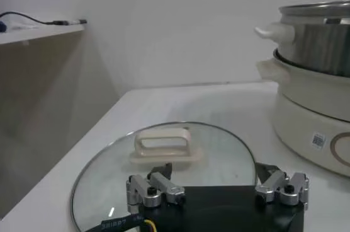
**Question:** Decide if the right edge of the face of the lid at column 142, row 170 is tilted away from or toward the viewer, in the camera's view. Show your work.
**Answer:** Normal (right, down, forward): x=-0.15, y=-0.87, z=-0.47
Result: Toward

